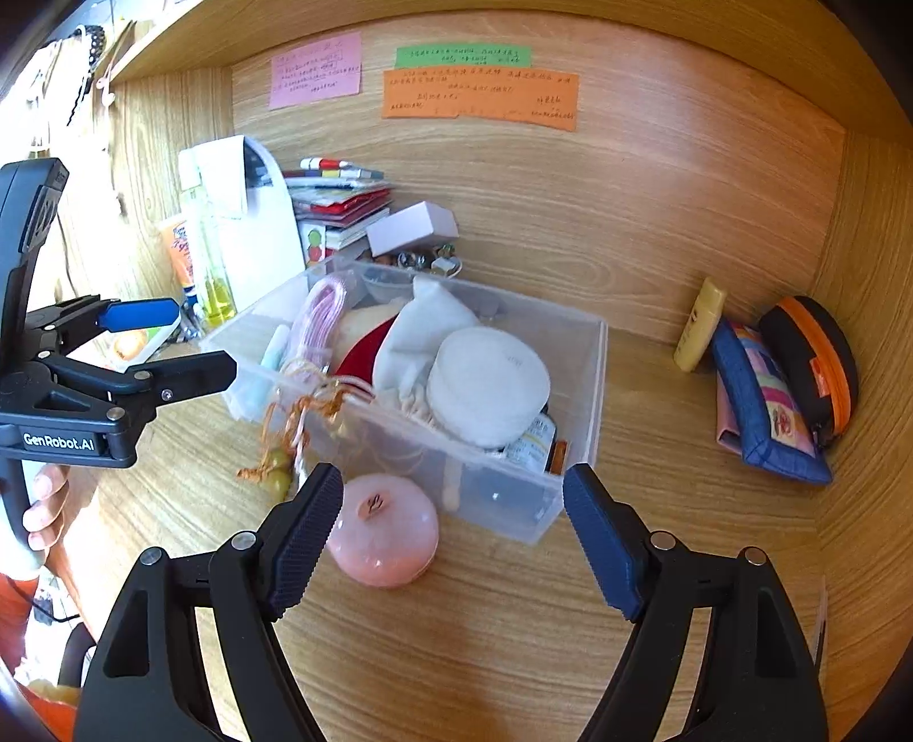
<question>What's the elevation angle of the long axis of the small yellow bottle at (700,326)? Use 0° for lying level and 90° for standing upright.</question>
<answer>89°.</answer>
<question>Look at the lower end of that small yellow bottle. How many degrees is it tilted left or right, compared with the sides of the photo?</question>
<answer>Left by 22°.</answer>
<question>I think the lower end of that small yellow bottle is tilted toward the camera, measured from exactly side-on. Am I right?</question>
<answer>No.</answer>
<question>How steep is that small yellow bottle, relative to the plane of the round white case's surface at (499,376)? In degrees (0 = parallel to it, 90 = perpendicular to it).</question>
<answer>75°.</answer>
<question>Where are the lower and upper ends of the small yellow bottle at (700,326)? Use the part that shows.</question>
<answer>(681,370) and (717,281)</answer>
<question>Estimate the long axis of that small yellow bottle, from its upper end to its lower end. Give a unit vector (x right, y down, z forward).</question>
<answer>(-0.03, 0.78, 0.62)</answer>
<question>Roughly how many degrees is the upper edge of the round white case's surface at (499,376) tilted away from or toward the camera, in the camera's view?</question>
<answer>Away by 38°.</answer>
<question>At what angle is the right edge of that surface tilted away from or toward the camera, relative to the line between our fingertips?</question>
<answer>Away by 9°.</answer>
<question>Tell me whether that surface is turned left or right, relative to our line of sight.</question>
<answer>Right.</answer>
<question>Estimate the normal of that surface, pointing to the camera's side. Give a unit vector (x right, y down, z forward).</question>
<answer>(0.16, -0.61, -0.77)</answer>
